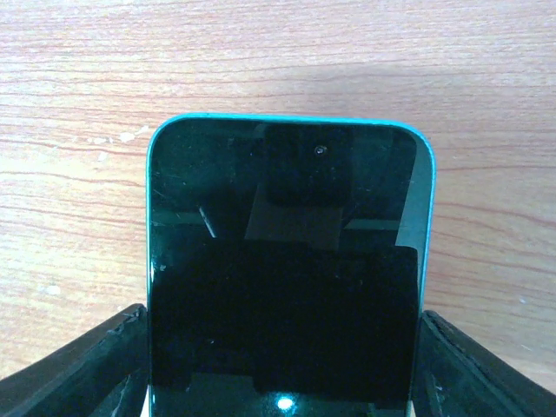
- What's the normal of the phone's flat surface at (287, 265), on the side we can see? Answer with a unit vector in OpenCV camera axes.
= (-0.03, 0.04, -1.00)
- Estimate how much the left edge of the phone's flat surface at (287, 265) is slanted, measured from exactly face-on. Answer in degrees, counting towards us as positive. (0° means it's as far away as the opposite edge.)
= 0
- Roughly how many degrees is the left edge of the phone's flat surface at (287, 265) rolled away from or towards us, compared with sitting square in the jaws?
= Away by 1 degree
